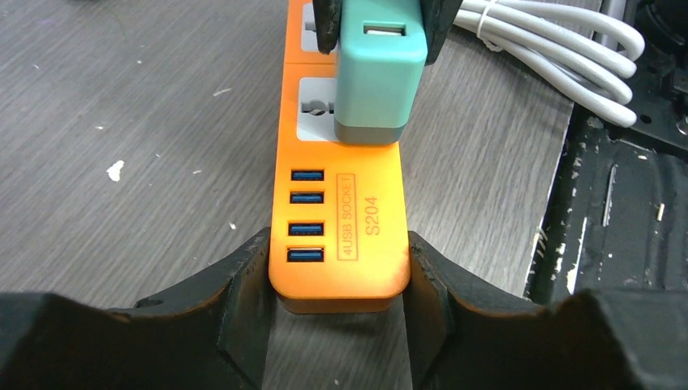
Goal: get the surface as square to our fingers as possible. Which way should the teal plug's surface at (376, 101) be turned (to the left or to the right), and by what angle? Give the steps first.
Normal (right, down, forward): [0.03, 0.87, -0.49]
Fingers: [0.00, -0.76, 0.65]
Result: turn it left by 2°
